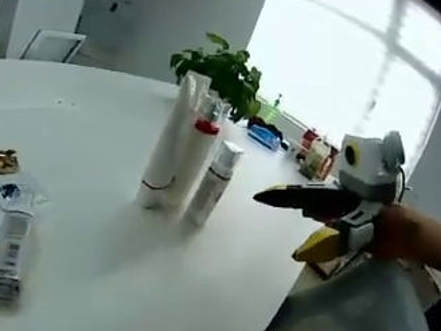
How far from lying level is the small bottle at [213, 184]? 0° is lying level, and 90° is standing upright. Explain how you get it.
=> Ends: lower [191, 223]; upper [234, 143]
Axis, upper to lower (right, down, forward): x=-0.46, y=0.84, z=0.29
Up: x=0.47, y=-0.84, z=-0.29
Result: 89°
